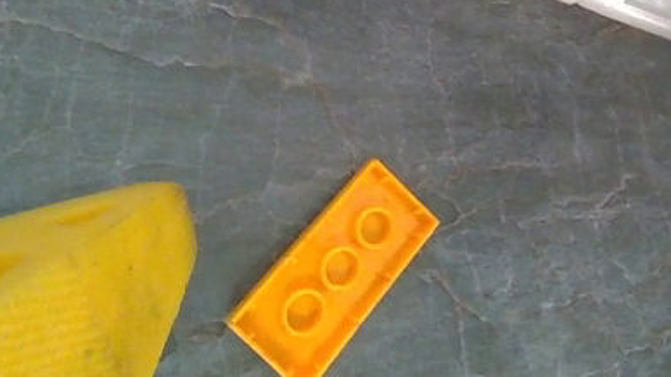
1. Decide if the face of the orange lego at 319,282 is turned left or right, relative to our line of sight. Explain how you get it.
Normal (right, down, forward): [0.22, -0.08, -0.97]
Result: right
